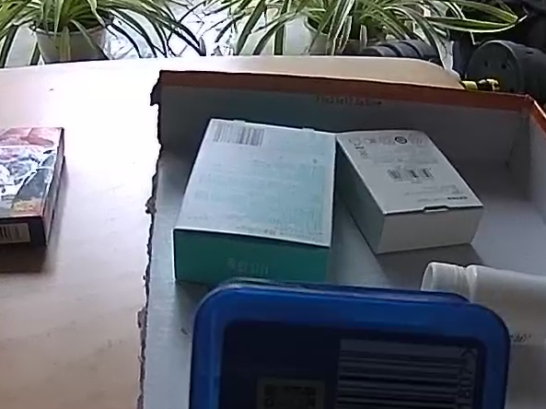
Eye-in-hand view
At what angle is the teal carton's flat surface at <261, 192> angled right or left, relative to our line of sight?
6° right
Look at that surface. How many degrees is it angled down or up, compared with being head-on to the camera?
54° up
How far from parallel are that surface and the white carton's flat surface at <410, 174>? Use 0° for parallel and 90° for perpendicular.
2°
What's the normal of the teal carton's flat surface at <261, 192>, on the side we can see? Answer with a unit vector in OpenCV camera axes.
[0.08, -0.80, -0.59]
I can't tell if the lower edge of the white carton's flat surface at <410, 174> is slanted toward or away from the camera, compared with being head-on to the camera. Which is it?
toward
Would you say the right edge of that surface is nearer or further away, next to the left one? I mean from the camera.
further away
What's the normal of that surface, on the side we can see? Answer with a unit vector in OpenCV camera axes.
[0.11, -0.79, -0.60]
